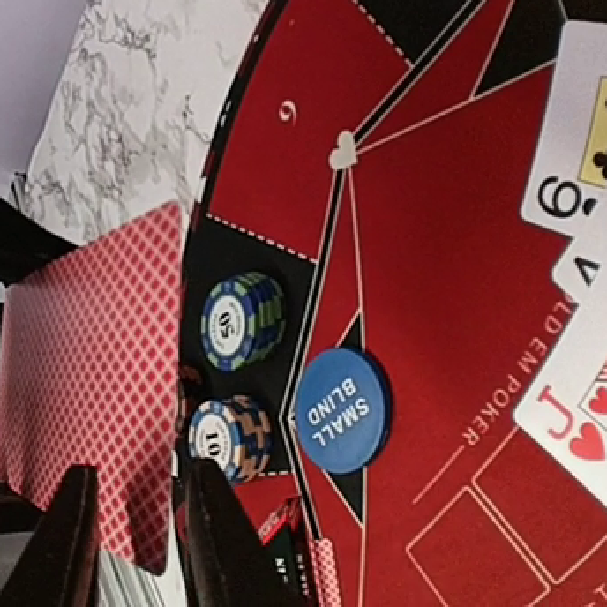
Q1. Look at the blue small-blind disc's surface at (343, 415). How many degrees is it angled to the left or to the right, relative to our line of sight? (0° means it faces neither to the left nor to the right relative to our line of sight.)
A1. 43 degrees to the left

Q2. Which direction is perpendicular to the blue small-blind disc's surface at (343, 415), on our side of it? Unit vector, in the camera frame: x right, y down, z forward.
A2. x=-0.73, y=-0.04, z=-0.69

